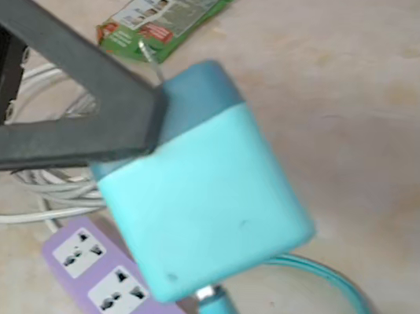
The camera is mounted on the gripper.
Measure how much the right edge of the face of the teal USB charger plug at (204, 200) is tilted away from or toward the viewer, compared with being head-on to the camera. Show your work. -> Normal (right, down, forward): (-0.03, -0.01, -1.00)
Result: 2 degrees toward the viewer
